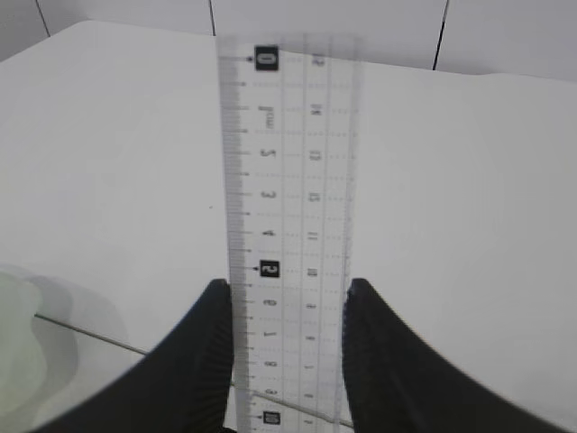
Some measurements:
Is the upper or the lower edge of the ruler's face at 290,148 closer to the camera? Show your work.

Normal (right, down, forward): (-0.06, 0.33, -0.94)
Result: upper

